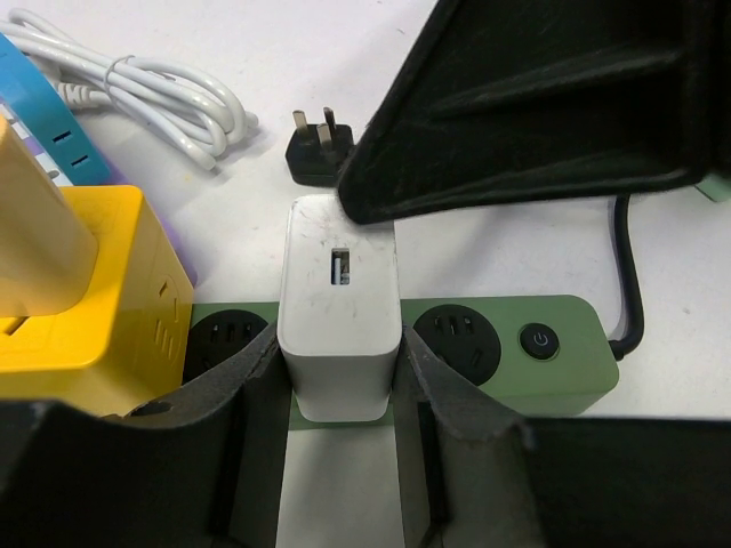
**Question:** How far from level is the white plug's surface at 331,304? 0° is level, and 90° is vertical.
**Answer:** 2°

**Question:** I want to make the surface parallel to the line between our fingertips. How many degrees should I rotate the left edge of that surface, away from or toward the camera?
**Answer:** Turn it 3° away from the camera

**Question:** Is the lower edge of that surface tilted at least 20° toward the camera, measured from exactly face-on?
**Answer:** Yes

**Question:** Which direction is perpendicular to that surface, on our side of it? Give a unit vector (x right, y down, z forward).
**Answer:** (0.05, -0.56, -0.82)

